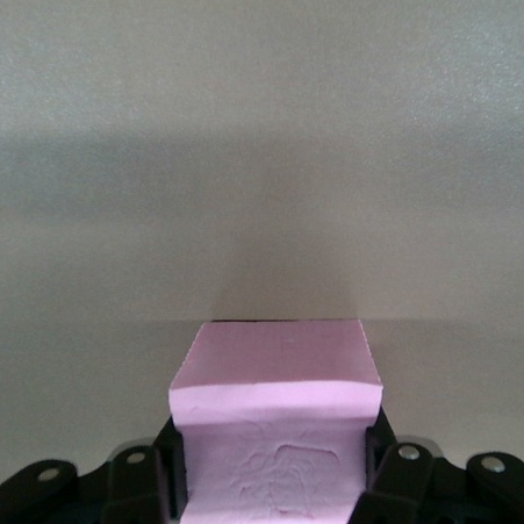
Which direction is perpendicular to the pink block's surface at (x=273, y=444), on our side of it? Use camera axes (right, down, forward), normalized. x=-0.06, y=0.14, z=-0.99
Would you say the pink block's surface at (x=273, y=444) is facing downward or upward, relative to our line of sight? Down.
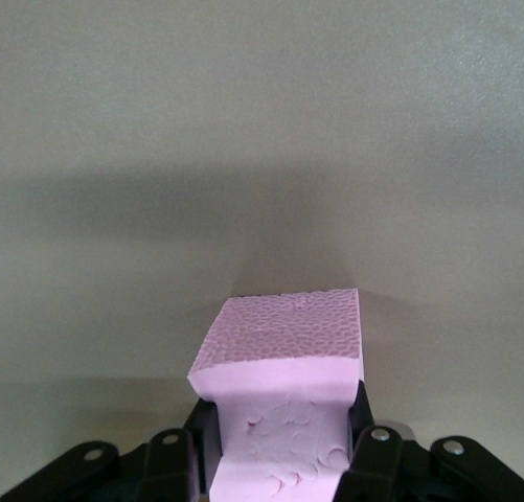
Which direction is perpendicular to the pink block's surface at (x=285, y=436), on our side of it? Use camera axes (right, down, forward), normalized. x=-0.18, y=0.14, z=-0.97
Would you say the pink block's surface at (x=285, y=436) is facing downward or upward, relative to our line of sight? Down.
